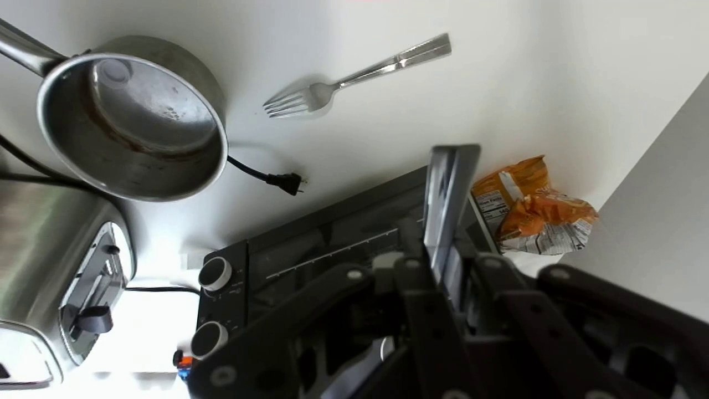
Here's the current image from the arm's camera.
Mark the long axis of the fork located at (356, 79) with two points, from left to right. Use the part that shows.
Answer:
(266, 114) and (449, 41)
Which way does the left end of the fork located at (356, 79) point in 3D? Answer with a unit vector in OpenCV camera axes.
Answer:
[-0.93, 0.35, 0.10]
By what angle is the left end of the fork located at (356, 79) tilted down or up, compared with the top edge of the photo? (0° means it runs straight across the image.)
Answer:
22 degrees down
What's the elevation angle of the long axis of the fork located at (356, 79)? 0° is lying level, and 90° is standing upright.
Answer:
4 degrees
